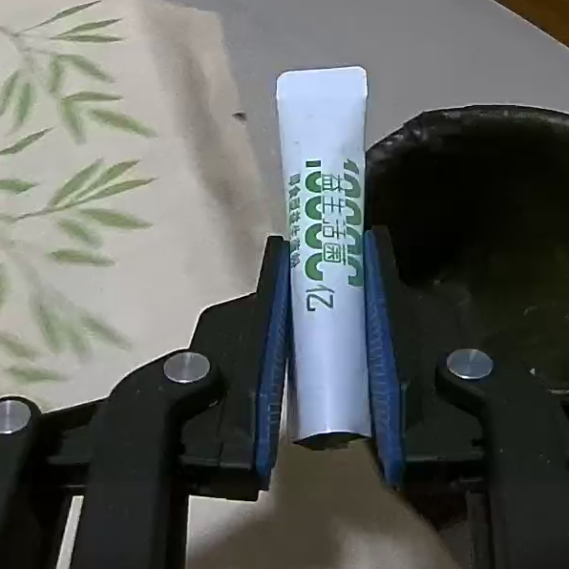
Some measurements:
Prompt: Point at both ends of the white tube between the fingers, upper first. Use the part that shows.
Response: [325, 66] and [326, 444]

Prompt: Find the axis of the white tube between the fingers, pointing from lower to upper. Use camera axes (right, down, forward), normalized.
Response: [0.04, -0.87, 0.49]

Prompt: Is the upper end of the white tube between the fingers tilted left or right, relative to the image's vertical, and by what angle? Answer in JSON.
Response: {"direction": "none", "degrees": 0}

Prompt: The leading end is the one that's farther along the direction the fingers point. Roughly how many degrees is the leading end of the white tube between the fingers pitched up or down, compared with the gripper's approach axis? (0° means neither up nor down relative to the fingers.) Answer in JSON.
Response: {"direction": "up", "degrees": 28}

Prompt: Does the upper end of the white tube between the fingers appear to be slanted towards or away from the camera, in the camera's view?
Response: away

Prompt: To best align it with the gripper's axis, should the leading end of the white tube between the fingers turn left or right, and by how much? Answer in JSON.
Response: {"turn": "none", "degrees": 0}

